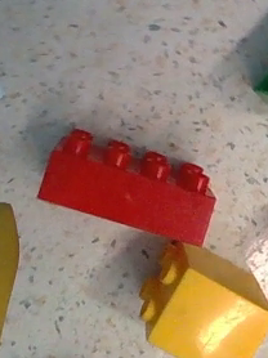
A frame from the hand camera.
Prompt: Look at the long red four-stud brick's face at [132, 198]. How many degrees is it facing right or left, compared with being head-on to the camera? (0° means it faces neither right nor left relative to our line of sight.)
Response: 0 degrees.

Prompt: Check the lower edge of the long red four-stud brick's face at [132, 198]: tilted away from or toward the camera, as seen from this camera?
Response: Away.

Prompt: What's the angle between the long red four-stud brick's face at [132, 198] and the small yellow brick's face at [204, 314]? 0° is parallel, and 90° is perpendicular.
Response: 1 degree.

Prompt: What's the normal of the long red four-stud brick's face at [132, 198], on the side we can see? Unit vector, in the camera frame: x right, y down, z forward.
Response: x=0.01, y=0.23, z=-0.97

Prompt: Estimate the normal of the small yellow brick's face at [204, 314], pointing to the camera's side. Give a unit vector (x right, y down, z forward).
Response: x=0.01, y=0.25, z=-0.97

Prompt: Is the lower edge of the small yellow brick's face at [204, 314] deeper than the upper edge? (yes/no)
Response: Yes.

